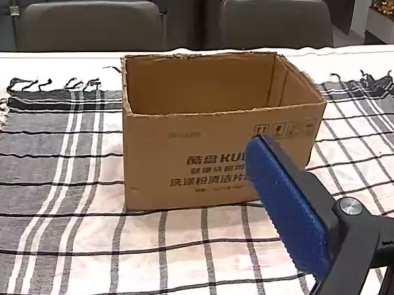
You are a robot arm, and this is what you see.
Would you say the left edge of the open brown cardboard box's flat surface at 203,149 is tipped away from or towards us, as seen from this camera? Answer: towards us
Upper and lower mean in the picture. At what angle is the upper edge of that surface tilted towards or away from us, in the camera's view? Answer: towards us by 41°
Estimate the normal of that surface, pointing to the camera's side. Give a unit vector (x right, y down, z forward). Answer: (0.18, 0.64, -0.74)
